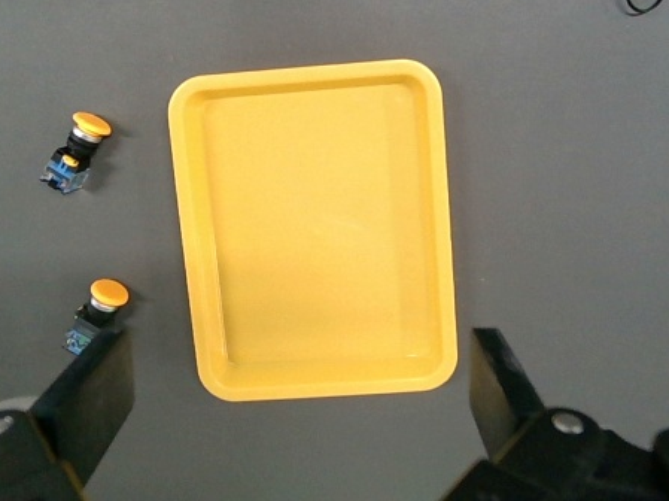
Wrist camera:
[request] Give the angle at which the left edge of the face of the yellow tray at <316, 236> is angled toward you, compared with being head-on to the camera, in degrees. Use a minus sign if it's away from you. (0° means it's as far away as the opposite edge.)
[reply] -4
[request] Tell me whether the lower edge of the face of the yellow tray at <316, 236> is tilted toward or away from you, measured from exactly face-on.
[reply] Away.
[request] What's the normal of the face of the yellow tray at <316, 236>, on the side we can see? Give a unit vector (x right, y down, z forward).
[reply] (-0.04, 0.28, -0.96)
